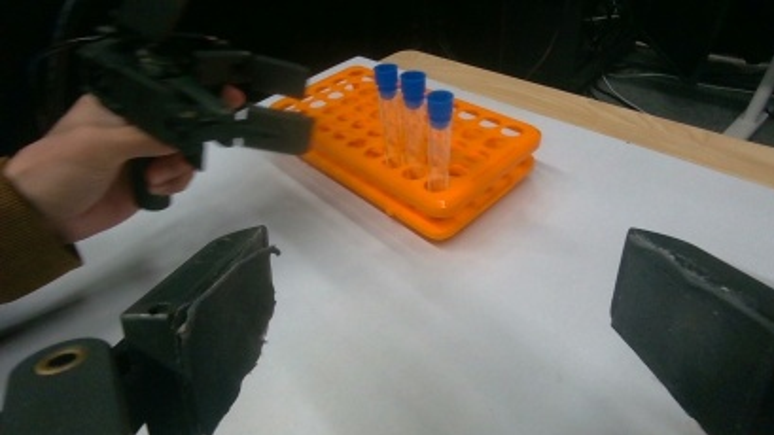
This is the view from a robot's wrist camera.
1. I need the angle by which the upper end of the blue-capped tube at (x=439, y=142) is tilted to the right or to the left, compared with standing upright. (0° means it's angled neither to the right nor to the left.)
right by 4°
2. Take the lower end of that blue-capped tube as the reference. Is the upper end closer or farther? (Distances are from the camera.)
closer
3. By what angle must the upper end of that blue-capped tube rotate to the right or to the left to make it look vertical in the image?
turn it left by 2°
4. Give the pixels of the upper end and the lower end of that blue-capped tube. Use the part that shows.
(x=441, y=91) and (x=437, y=190)
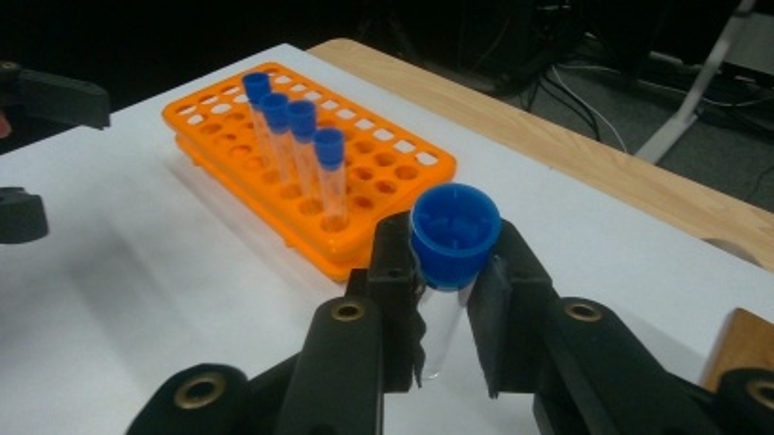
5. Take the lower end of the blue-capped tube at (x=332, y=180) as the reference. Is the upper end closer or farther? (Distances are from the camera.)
closer
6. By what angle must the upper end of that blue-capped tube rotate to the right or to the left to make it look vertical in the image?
turn it right by 6°
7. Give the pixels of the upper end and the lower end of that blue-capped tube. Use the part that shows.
(x=327, y=129) and (x=337, y=230)
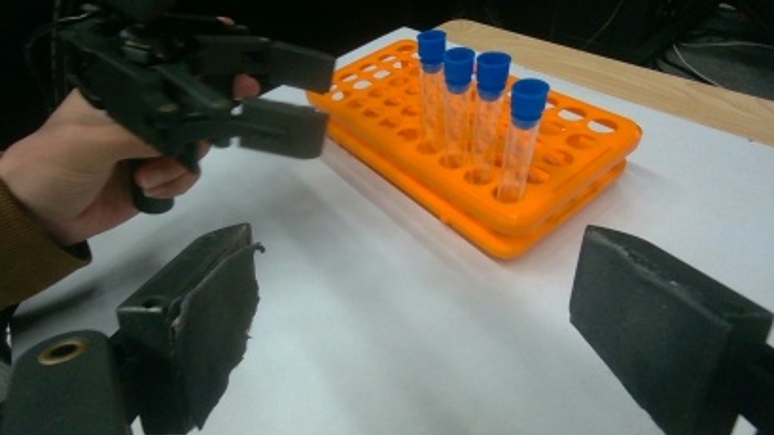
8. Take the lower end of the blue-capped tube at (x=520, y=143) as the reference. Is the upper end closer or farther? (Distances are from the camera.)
closer
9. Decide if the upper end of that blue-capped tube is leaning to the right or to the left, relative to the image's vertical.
right
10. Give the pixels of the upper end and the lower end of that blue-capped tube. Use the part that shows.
(x=532, y=79) and (x=508, y=202)
